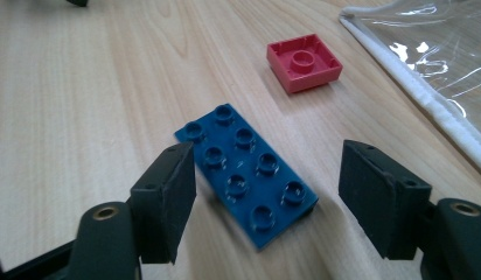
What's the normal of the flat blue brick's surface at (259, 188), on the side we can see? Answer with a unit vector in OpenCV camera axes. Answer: x=-0.05, y=-0.50, z=-0.87
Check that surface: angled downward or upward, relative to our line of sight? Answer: up
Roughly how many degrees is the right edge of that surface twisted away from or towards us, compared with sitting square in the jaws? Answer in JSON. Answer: {"direction": "towards", "degrees": 2}
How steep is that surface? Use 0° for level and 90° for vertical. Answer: 4 deg
